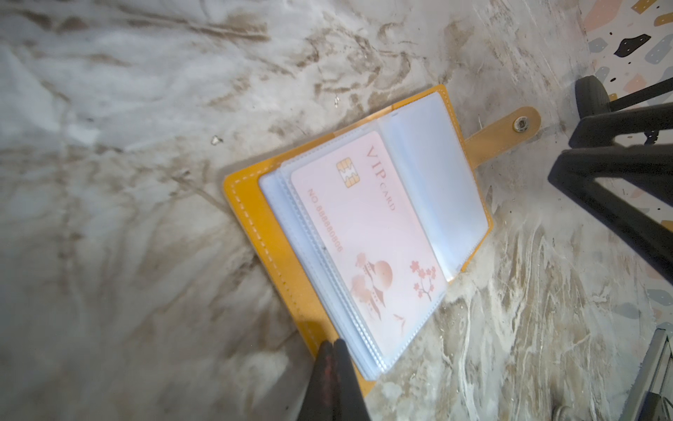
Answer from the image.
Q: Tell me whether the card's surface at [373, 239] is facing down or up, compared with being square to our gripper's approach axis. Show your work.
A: Normal (right, down, forward): x=0.50, y=-0.16, z=-0.85
Fingers: x=-0.03, y=-0.41, z=0.91
Result: up
